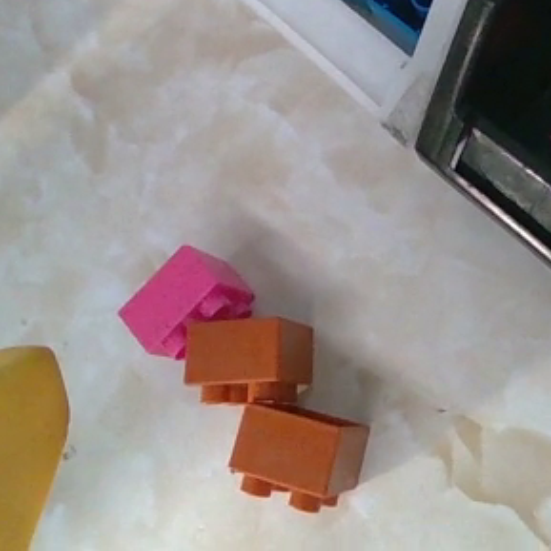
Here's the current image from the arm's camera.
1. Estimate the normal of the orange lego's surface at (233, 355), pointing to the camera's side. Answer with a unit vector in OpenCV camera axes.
[-0.40, -0.17, -0.90]
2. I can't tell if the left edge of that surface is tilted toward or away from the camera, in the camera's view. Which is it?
away from the camera
